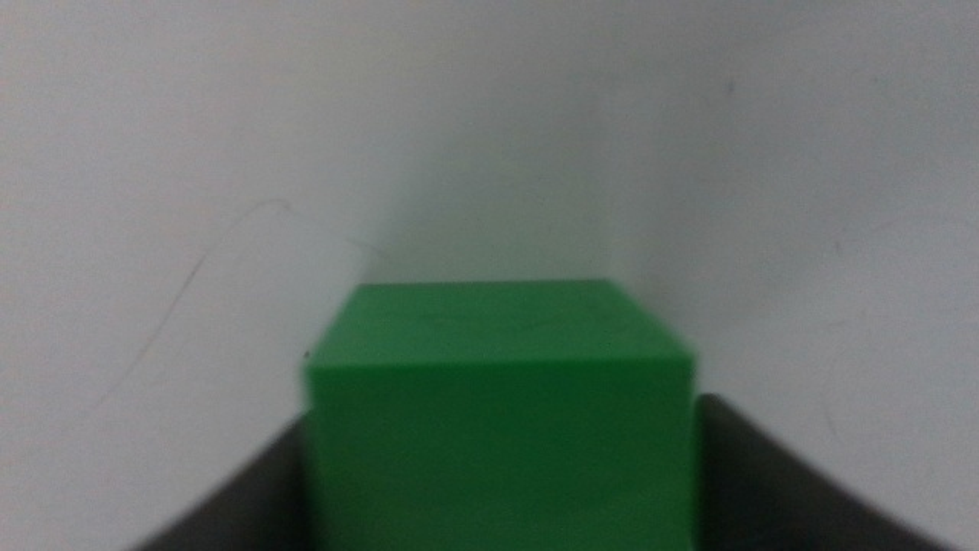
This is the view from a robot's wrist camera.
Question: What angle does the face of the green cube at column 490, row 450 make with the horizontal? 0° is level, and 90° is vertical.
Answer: 3°

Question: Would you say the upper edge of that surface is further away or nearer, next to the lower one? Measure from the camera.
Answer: nearer

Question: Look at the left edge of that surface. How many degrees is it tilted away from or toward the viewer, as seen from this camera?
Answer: 5° toward the viewer

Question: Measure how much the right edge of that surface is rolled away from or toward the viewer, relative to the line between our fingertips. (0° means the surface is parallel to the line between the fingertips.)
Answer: 5° away from the viewer

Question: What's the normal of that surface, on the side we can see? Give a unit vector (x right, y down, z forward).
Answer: x=0.08, y=0.16, z=-0.98

